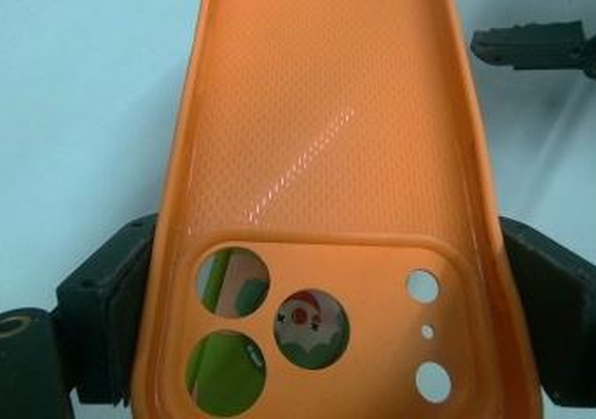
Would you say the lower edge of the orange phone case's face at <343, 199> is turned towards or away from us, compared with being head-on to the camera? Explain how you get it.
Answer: Normal (right, down, forward): [0.06, -0.40, -0.92]
Result: towards
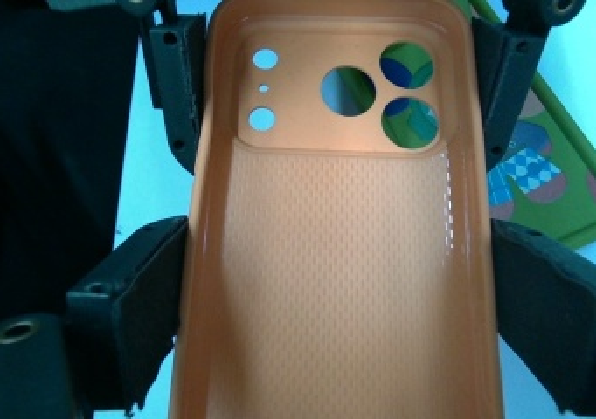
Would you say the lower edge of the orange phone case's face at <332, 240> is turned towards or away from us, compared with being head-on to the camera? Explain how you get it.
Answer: Normal (right, down, forward): [0.00, -0.28, -0.96]
Result: towards
